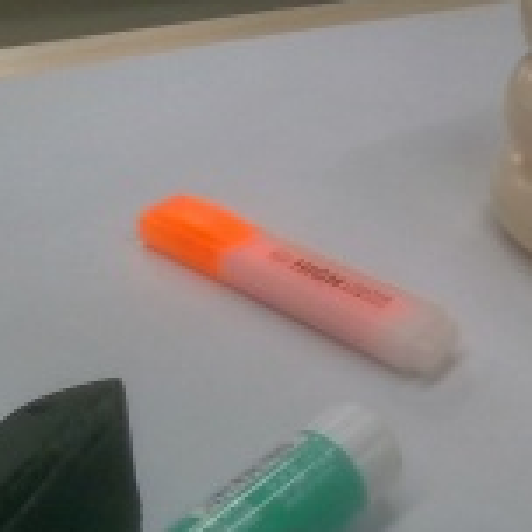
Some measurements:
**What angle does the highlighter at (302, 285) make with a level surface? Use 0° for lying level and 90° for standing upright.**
1°

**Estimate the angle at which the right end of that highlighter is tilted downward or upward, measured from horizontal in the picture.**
25° downward

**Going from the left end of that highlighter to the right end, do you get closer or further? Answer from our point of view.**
closer

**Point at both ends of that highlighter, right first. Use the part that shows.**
(452, 356) and (143, 210)

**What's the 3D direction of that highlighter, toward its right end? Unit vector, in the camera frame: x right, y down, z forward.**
[0.76, 0.35, -0.55]

